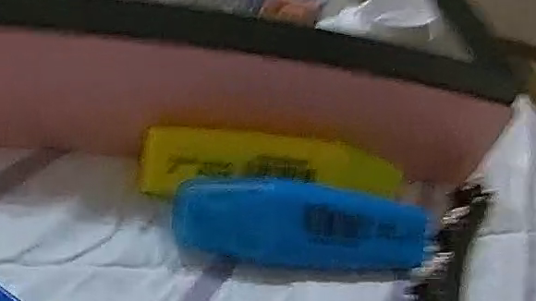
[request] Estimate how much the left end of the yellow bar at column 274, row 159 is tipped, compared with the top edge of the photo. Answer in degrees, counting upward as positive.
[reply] 5
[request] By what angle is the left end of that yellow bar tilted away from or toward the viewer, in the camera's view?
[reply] Toward the viewer by 28 degrees
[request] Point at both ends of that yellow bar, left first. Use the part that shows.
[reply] column 138, row 147 and column 406, row 172
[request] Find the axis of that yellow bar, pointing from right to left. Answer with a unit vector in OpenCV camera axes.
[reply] [-0.90, -0.08, -0.44]
